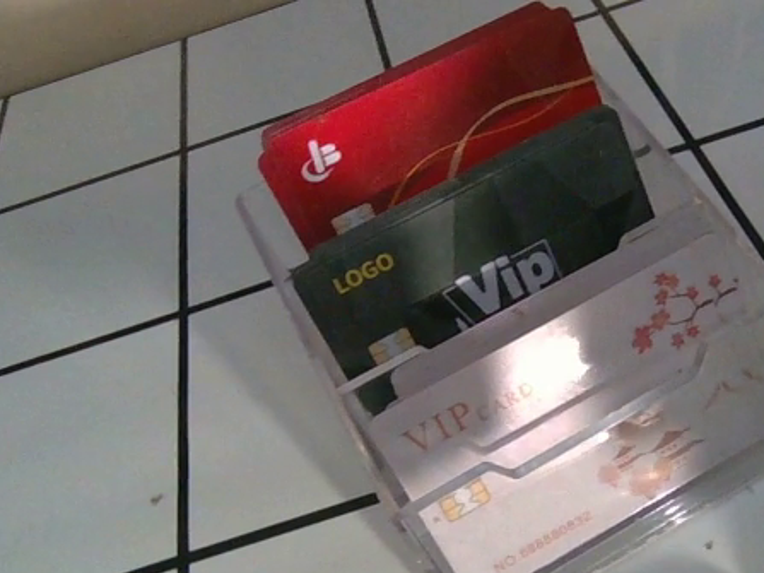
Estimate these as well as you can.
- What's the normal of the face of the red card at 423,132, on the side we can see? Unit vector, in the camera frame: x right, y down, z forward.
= x=0.08, y=0.08, z=-0.99
